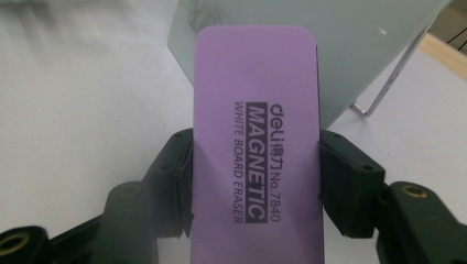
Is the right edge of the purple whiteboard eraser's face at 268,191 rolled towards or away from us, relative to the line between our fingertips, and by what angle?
1 deg towards us
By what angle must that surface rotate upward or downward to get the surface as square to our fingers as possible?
Turn it 21 deg downward
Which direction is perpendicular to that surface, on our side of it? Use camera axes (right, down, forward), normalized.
[-0.01, -0.04, -1.00]
